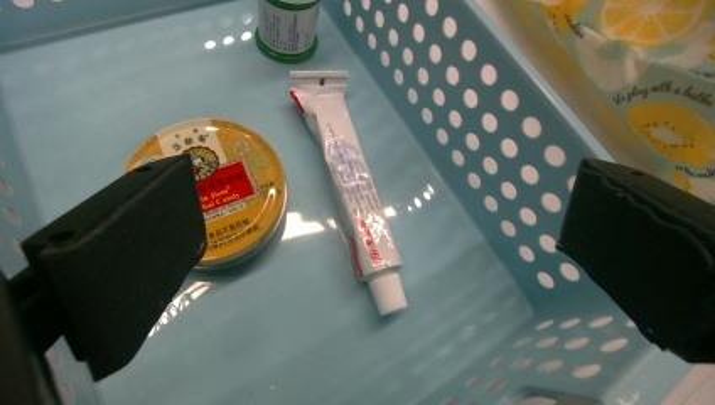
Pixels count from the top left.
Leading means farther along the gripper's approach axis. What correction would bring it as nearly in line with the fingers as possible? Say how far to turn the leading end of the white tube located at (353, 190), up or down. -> Turn it down by 48 deg.
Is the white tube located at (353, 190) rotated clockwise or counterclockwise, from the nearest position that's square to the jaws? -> Counterclockwise.
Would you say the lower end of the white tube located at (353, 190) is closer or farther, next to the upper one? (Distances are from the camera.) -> Closer.
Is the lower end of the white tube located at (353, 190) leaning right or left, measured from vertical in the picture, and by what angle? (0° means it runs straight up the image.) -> Right by 18 deg.
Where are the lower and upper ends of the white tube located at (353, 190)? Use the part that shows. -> (393, 313) and (312, 64)
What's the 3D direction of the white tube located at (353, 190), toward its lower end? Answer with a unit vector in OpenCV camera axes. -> [0.29, 0.87, -0.39]
